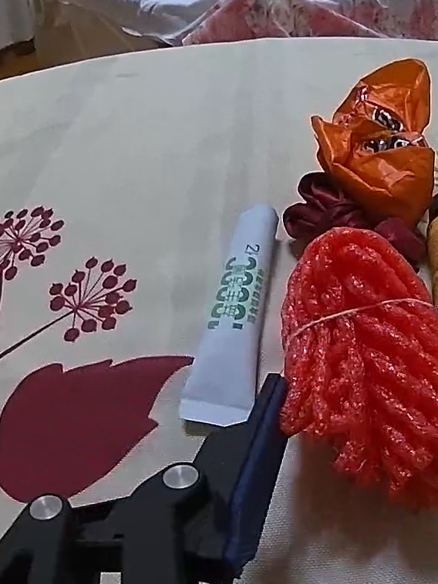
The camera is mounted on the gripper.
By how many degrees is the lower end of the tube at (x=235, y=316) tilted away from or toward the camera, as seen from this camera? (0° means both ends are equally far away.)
32° toward
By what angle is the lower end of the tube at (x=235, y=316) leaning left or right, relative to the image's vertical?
14° left
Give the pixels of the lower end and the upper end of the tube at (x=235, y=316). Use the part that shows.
(x=211, y=429) and (x=265, y=203)
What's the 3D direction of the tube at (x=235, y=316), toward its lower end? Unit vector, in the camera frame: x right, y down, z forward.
(-0.24, 0.81, -0.53)
